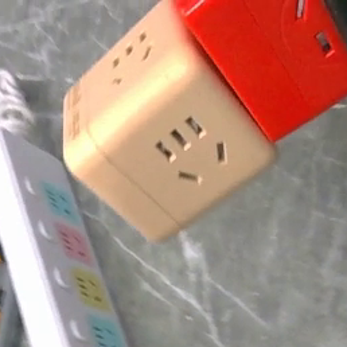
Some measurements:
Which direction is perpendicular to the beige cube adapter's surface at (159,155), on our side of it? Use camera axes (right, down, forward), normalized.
[0.08, 0.50, -0.86]

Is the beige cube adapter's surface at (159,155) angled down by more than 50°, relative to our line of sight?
Nope

